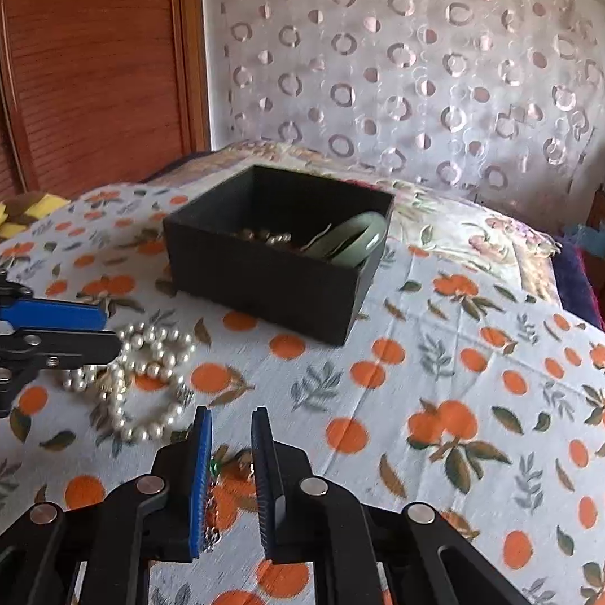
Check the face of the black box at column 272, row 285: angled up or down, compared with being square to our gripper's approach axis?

Down.

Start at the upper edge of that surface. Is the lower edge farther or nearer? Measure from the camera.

Farther.

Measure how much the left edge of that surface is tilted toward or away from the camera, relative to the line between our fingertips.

Away from the camera by 31 degrees.

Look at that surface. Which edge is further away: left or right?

The left edge.

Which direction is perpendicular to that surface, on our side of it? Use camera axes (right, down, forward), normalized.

[-0.38, 0.58, -0.72]

